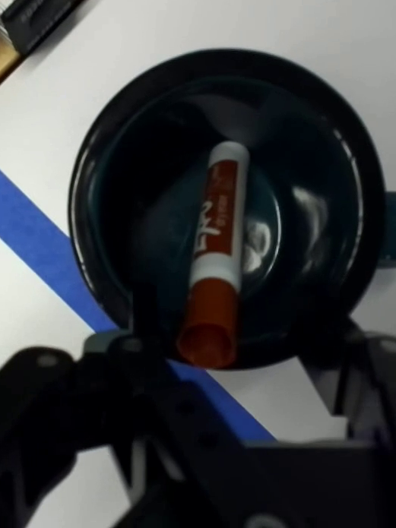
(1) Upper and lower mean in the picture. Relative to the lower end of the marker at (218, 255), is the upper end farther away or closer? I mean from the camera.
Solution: farther away
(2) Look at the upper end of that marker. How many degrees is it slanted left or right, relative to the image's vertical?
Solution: right by 6 degrees
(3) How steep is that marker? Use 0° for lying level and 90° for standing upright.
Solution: 47 degrees
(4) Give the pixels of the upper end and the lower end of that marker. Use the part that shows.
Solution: (230, 141) and (206, 368)
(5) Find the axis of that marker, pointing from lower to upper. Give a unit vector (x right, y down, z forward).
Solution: [0.09, -0.64, 0.77]
